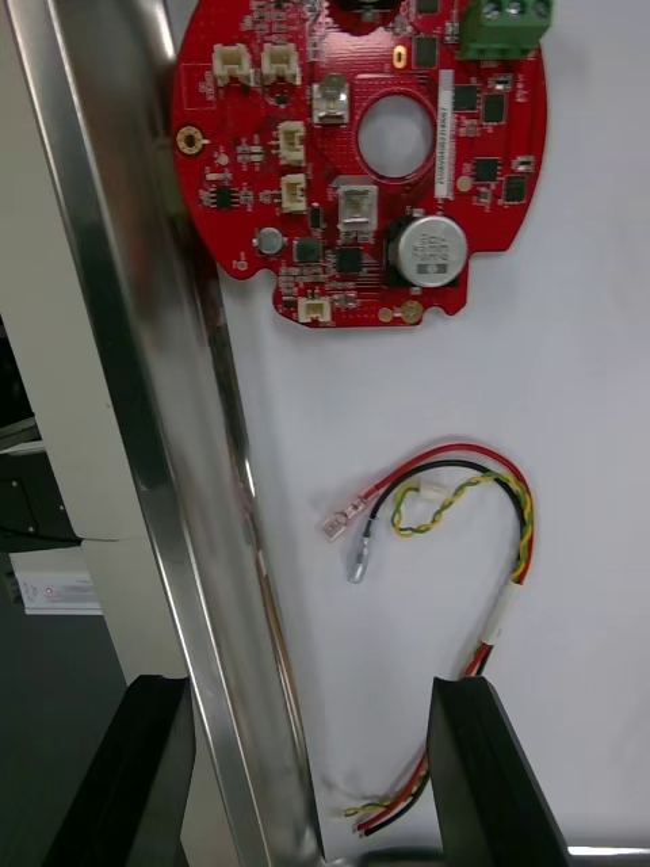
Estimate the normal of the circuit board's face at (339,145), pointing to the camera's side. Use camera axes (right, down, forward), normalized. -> x=0.06, y=0.31, z=-0.95
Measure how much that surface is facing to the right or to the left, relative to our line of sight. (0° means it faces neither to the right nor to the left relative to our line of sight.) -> 5° right
